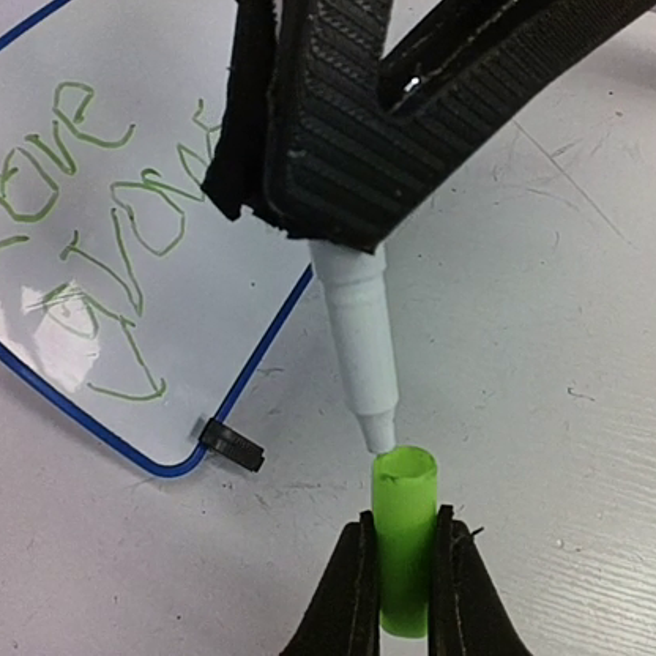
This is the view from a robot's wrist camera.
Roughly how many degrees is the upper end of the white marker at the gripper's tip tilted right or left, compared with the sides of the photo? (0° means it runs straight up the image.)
Left by 9 deg

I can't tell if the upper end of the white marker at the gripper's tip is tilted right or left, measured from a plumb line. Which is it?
Right

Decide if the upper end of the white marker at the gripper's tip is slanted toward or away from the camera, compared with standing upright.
Away

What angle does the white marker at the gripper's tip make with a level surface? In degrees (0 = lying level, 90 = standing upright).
67 deg

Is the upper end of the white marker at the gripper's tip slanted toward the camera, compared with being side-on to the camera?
Yes

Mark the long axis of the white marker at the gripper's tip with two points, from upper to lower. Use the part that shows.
column 346, row 235 and column 381, row 452

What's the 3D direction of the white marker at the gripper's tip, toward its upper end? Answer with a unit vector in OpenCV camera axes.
[-0.16, -0.81, -0.57]

